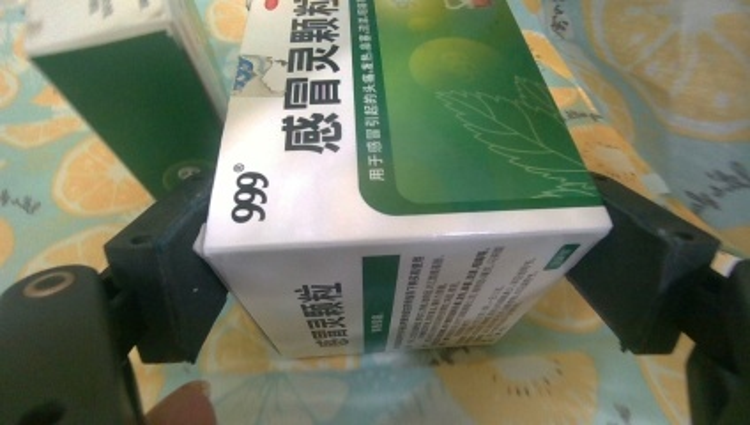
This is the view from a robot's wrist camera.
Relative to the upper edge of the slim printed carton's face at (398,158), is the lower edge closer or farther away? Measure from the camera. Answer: Closer.
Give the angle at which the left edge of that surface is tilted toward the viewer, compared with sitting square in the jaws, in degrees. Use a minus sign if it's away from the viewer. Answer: 0
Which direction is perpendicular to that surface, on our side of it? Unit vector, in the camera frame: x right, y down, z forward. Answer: x=0.00, y=-0.50, z=-0.87
